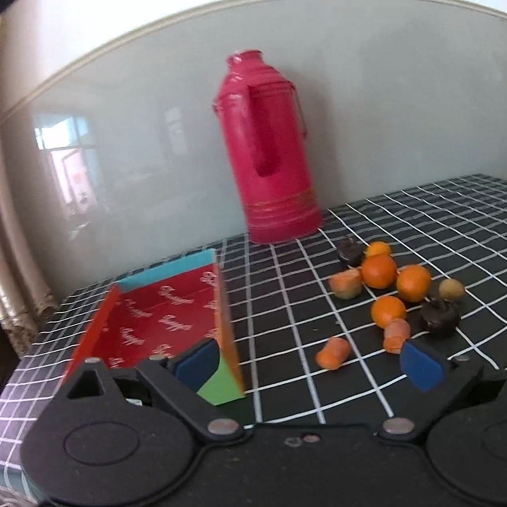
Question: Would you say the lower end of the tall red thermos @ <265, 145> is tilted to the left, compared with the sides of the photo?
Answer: No

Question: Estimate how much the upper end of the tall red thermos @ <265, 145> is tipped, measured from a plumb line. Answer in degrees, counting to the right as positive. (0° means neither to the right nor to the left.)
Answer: 3

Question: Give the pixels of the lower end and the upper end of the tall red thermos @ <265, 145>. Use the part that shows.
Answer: <284, 242> and <247, 50>

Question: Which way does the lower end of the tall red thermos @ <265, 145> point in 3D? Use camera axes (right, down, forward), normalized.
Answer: [0.24, 0.90, 0.37]

